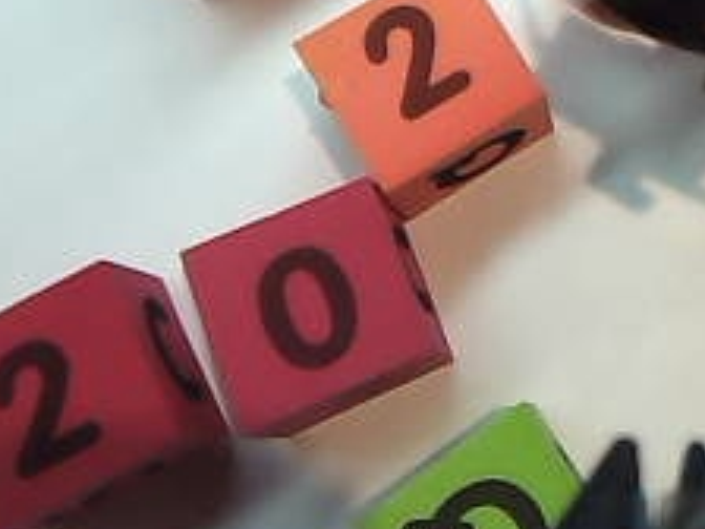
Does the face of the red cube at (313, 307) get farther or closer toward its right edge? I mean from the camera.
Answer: closer
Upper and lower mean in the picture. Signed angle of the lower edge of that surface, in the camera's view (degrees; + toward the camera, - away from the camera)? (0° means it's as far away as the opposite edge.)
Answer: 5
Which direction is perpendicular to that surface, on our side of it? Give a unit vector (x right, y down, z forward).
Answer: x=-0.16, y=-0.11, z=-0.98
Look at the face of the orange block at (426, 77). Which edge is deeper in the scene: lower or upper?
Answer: upper
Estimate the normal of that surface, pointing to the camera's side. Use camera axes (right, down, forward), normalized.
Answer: x=-0.18, y=-0.10, z=-0.98
